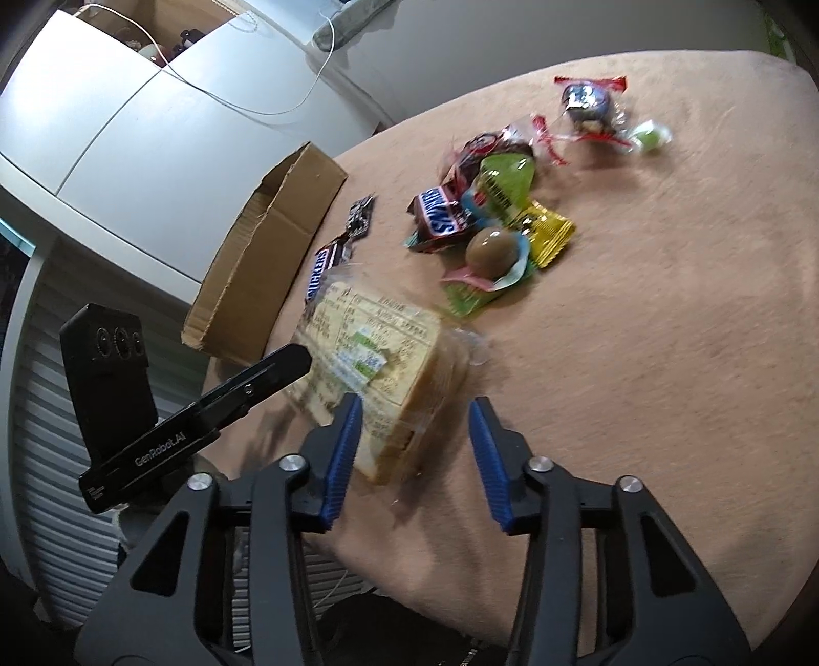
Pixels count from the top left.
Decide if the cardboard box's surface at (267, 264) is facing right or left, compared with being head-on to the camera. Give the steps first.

Normal (right, down, forward): [0.79, 0.09, -0.61]
Result: Right

